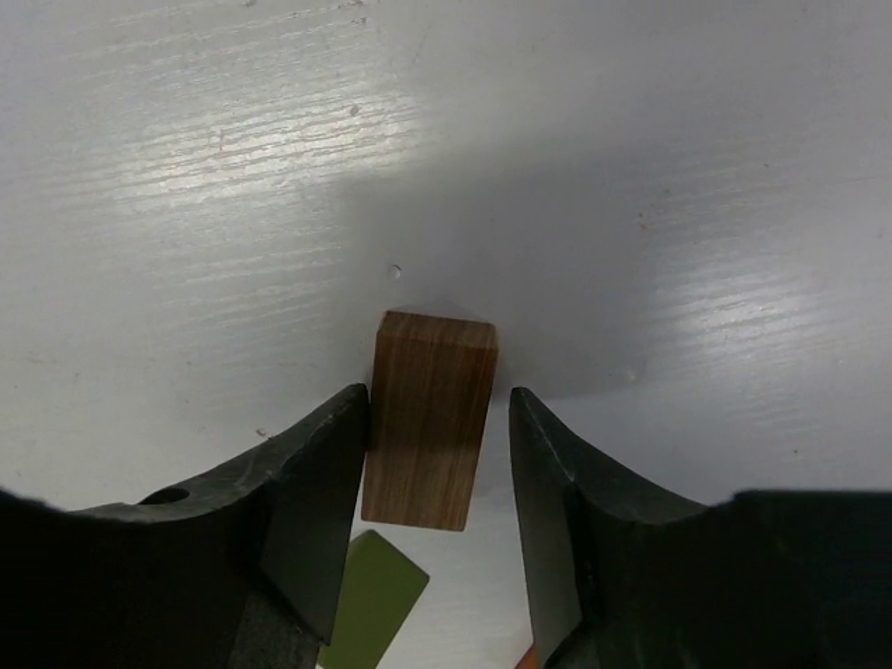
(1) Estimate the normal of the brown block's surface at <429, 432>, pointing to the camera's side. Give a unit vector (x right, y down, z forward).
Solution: x=-0.04, y=0.38, z=-0.93
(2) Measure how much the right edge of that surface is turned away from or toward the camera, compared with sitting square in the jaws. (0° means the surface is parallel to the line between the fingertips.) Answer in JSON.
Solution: {"direction": "none", "degrees": 0}
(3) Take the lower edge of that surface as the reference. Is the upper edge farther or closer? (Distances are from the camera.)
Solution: closer
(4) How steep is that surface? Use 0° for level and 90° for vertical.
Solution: 2 degrees
